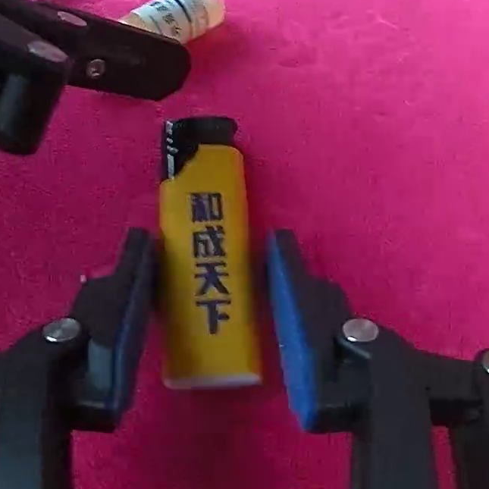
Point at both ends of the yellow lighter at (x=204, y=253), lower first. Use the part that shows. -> (x=212, y=388) and (x=196, y=117)
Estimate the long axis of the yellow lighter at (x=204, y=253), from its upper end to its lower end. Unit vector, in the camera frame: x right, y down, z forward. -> (0.09, 0.94, -0.33)
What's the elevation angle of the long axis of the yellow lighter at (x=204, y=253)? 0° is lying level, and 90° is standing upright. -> 4 deg.
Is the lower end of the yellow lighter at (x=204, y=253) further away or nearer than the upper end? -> Nearer.
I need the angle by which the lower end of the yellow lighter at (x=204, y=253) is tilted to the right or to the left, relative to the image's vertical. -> Right by 3 deg.
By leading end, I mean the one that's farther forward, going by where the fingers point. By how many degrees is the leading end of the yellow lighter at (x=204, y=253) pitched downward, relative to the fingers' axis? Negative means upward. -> -40
